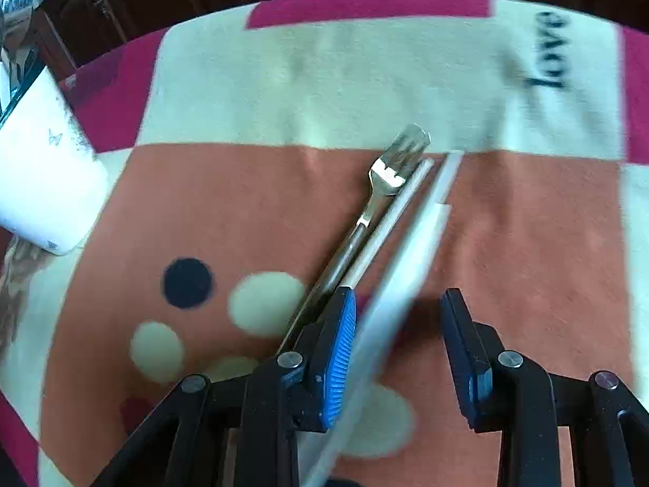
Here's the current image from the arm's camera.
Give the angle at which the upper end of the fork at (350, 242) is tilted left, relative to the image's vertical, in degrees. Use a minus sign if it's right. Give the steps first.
Ends: upper (421, 128); lower (282, 356)
Result: -31
